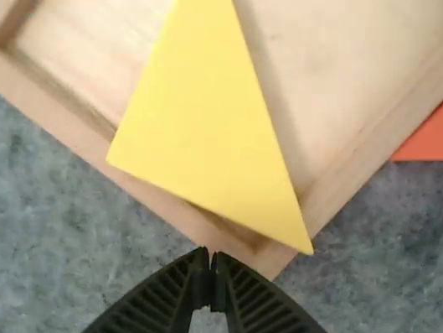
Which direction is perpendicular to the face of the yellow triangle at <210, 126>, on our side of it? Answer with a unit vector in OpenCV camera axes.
x=0.01, y=0.07, z=-1.00

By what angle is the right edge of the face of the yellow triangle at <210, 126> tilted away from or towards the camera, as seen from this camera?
1 deg towards

